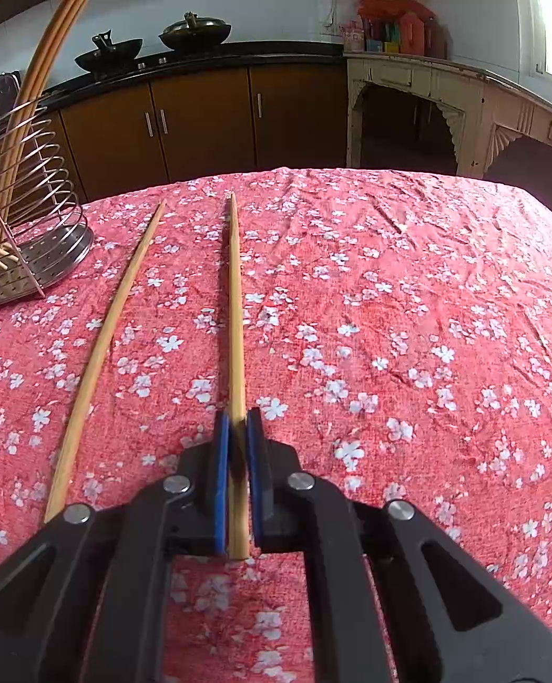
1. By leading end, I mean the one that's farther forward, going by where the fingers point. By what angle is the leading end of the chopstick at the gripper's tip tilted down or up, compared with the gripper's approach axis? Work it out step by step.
Ends: upper 233,193; lower 241,559
Axis, lower to upper (right, down, forward): [-0.10, -0.75, 0.65]
Fingers: [-0.12, -0.25, 0.96]
Result: 34 deg up
